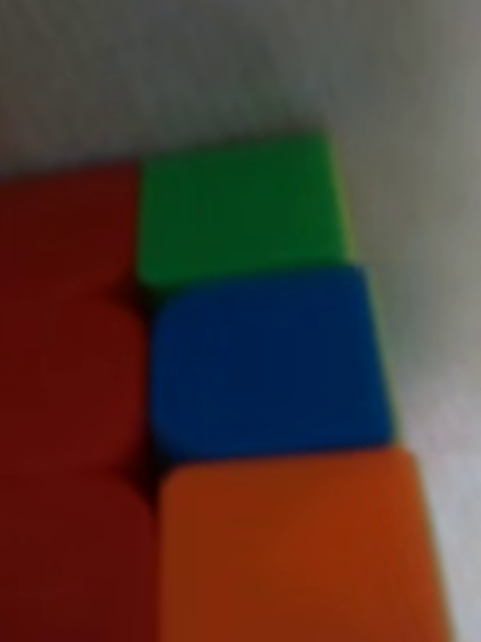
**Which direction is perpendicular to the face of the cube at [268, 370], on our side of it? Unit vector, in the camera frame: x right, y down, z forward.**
x=-0.08, y=-0.69, z=-0.72

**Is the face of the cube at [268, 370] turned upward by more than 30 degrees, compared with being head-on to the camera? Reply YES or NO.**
YES

